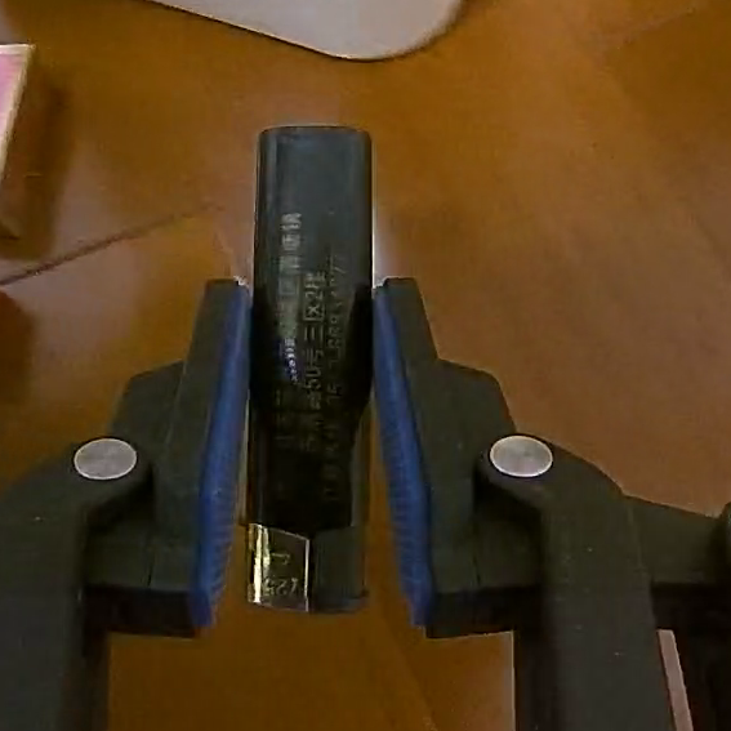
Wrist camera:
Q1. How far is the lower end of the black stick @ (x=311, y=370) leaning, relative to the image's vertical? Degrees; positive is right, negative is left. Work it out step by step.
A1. Ends: lower (x=305, y=613); upper (x=316, y=125)
Result: -1

